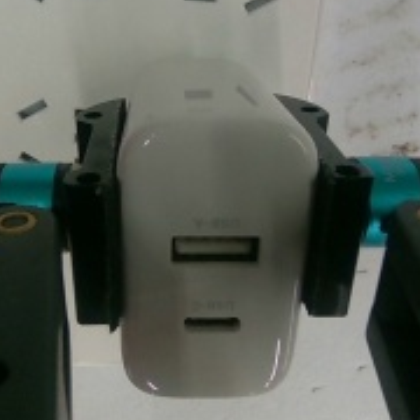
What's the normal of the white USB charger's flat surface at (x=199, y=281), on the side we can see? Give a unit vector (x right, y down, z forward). [0.11, 0.40, -0.91]
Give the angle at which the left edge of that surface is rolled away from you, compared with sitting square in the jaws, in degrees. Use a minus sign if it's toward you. 0
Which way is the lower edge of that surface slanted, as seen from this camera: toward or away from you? Away from me.
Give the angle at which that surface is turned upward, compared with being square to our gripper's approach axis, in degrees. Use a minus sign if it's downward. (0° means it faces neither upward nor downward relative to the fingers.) -1
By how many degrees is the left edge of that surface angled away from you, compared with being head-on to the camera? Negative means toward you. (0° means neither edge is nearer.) -6
